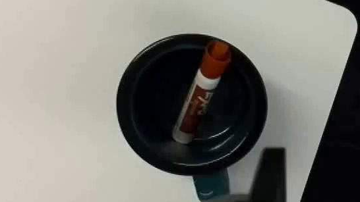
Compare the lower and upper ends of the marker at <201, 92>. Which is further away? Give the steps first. Ends: upper <223, 42>; lower <179, 142>
Axis, lower to upper (right, down, forward): (0.22, -0.59, -0.78)
Result: lower
